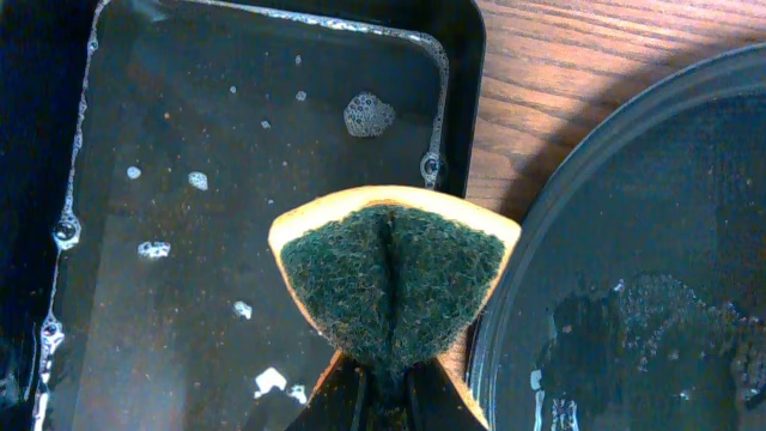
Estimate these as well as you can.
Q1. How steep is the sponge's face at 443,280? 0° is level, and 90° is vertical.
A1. 11 degrees

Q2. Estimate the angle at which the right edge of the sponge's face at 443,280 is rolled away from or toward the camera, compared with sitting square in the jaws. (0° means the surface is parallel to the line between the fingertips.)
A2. 1 degree toward

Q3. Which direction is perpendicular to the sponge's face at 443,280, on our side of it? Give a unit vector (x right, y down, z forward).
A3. [-0.02, -0.18, -0.98]

